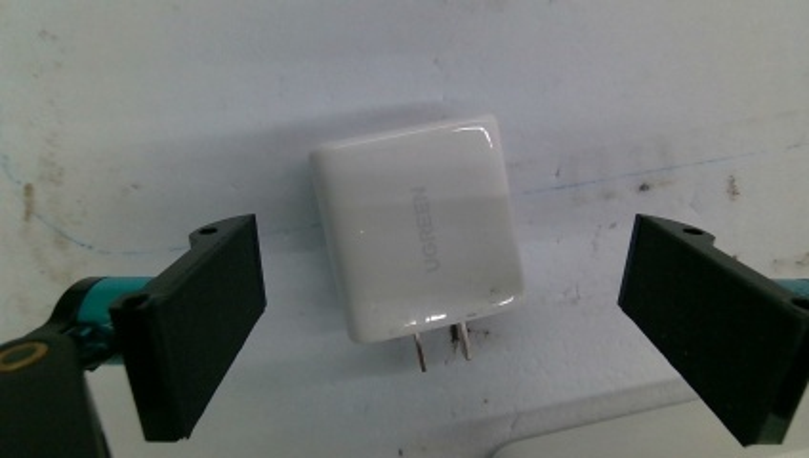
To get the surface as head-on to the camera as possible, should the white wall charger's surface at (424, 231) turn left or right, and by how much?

Turn it 7° left

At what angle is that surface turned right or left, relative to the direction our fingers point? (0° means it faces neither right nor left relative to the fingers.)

5° right

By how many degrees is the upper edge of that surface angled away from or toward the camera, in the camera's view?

5° toward

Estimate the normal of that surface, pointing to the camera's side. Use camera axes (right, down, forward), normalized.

(0.08, 0.09, -0.99)

